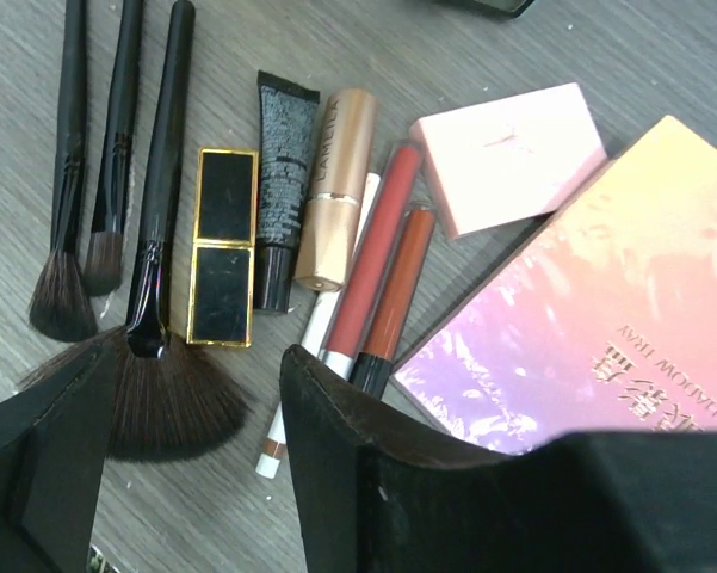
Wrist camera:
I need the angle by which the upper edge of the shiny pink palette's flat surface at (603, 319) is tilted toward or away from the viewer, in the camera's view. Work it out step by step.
Normal (right, down, forward): [0.18, -0.16, -0.97]
Result: Away by 7°
